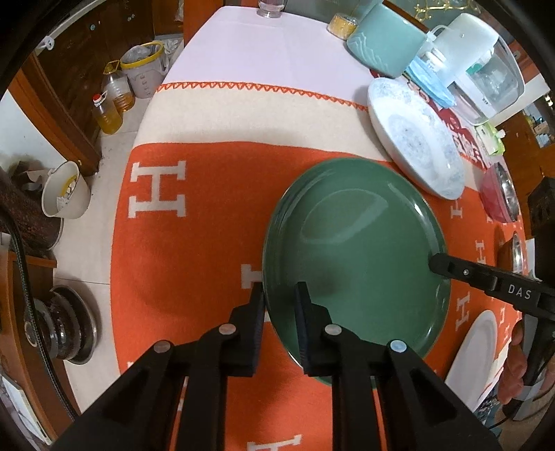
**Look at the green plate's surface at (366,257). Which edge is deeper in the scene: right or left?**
the right edge

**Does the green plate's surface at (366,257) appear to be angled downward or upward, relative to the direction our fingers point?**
up

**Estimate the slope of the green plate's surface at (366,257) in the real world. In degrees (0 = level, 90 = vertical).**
3°

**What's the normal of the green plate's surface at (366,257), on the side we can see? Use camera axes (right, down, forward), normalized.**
x=0.20, y=-0.22, z=-0.95

